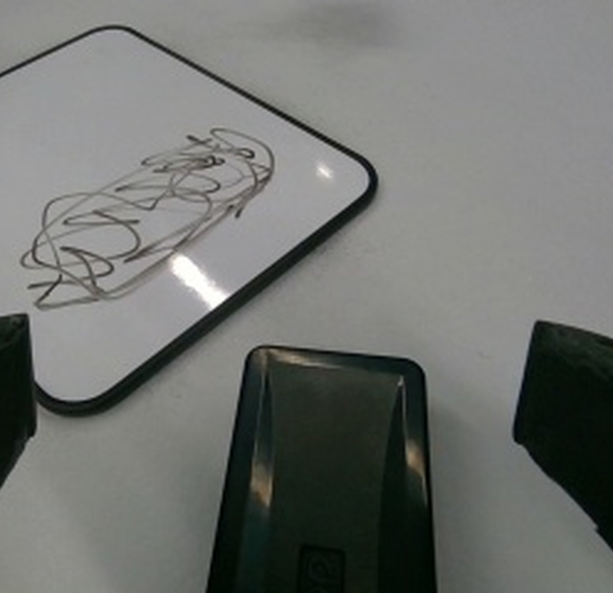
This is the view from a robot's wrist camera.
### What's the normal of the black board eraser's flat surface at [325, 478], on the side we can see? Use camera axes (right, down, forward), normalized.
[0.05, -0.57, -0.82]

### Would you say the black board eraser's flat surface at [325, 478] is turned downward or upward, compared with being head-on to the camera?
up

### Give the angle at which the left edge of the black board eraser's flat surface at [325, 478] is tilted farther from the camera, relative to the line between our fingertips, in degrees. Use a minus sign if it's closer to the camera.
5

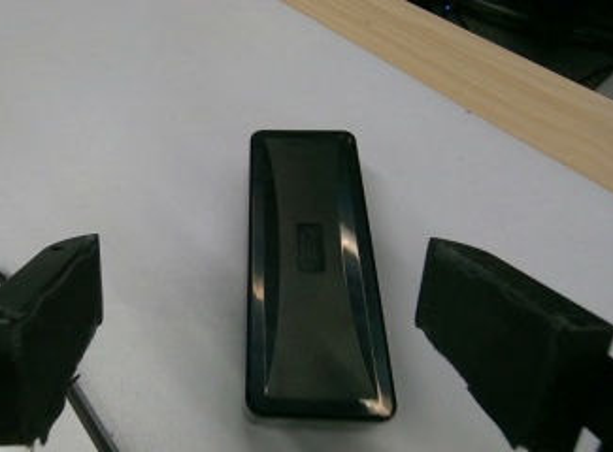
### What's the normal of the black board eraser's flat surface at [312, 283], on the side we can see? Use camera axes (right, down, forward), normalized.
[0.15, -0.48, -0.86]

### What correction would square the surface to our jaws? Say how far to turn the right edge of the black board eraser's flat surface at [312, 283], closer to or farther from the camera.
turn it farther from the camera by 3 degrees

